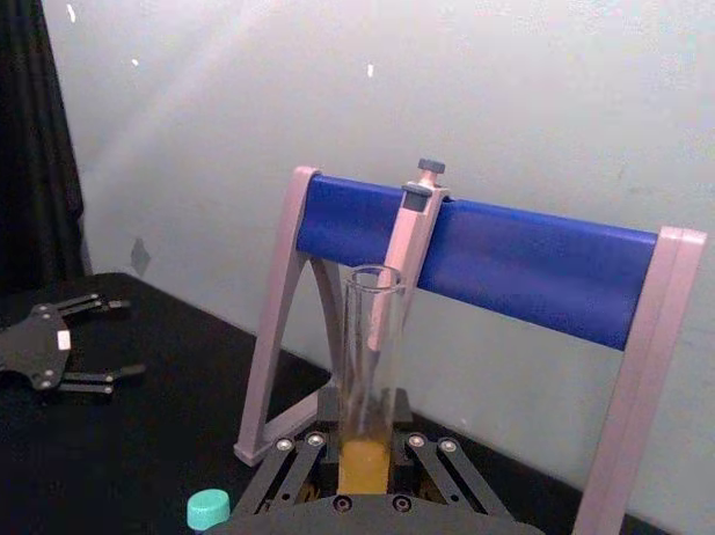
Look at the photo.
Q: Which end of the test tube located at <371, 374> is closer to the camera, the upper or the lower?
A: upper
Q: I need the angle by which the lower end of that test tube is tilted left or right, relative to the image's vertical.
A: 4° left
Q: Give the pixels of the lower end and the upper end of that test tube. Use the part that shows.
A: <362, 495> and <378, 265>
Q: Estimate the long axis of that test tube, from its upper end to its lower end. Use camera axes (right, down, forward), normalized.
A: (-0.05, 0.94, 0.35)
